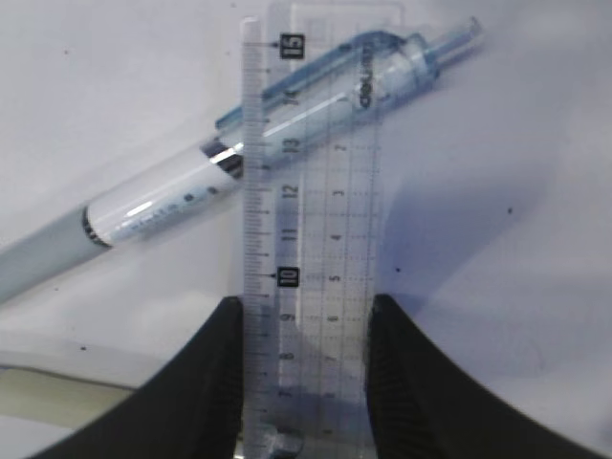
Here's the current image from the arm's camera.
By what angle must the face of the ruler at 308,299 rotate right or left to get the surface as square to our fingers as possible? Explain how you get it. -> Normal (right, down, forward): (0.06, 0.26, -0.96)
Fingers: (-0.02, -0.45, 0.89)
Result: Turn it left by 2 degrees.
